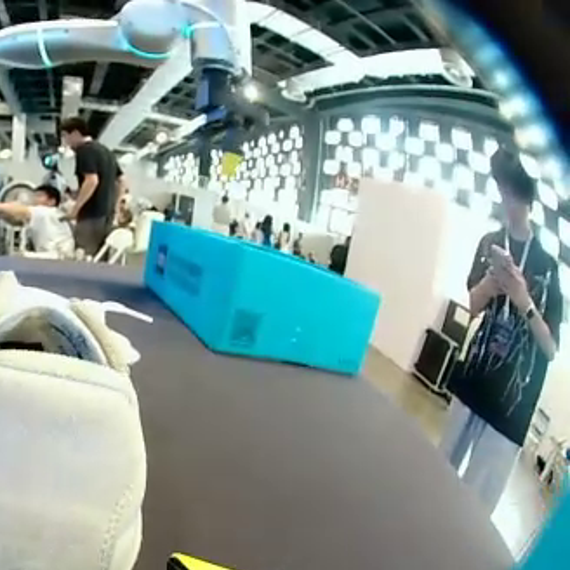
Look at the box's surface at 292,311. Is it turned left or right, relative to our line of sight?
right
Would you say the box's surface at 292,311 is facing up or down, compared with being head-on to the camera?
down
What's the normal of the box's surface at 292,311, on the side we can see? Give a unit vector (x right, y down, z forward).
x=0.57, y=0.26, z=-0.78
